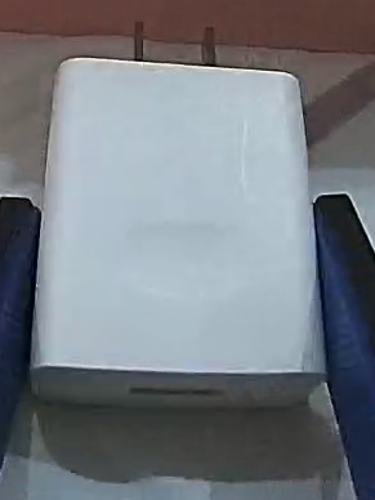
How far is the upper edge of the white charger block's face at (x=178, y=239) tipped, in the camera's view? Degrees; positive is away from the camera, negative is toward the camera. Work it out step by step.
Normal (right, down, forward): [0.13, -0.38, -0.92]
Result: 23
